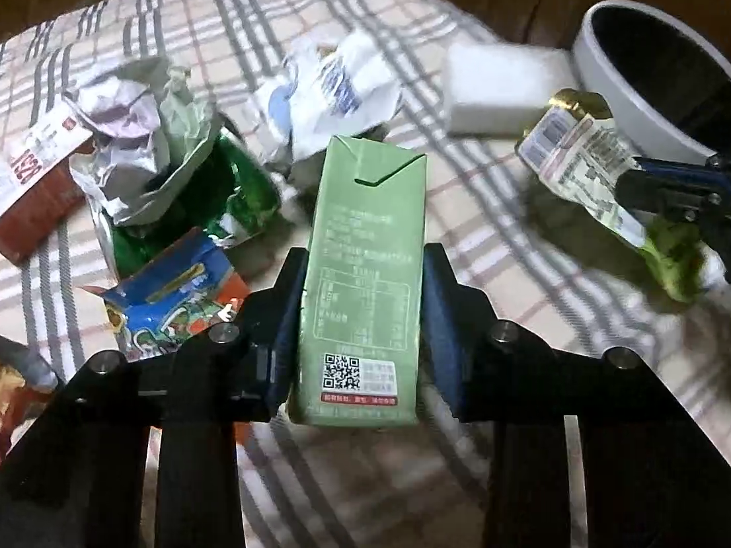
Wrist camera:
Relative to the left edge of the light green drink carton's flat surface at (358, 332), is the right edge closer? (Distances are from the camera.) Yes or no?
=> no
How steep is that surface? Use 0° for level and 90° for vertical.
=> 5 deg
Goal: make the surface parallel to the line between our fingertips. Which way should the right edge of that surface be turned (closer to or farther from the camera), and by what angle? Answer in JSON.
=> {"turn": "closer", "degrees": 8}
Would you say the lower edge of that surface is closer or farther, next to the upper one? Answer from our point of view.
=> closer
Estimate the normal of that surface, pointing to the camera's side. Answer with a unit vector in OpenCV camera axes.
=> [0.16, -0.39, -0.91]
